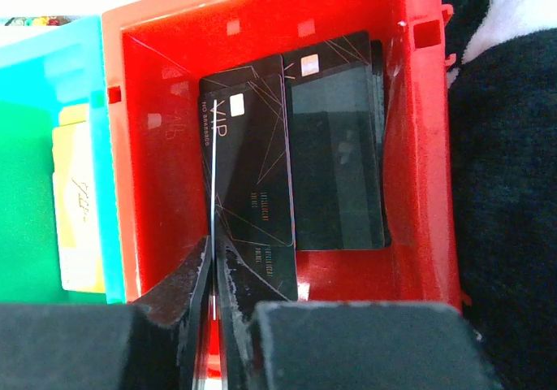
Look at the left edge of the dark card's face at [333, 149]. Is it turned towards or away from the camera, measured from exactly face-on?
Away from the camera

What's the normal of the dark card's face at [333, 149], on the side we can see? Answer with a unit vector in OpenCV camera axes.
x=-0.31, y=0.05, z=-0.95

